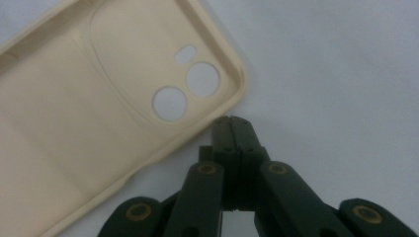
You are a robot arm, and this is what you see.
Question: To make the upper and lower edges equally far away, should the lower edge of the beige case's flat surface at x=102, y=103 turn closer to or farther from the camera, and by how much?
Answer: Turn it 1 degree closer to the camera.

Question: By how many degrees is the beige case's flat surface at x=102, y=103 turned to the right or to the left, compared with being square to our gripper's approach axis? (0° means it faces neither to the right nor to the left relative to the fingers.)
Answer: 3 degrees to the right.

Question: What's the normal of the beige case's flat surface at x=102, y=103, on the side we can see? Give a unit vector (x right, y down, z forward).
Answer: x=0.07, y=0.08, z=-0.99

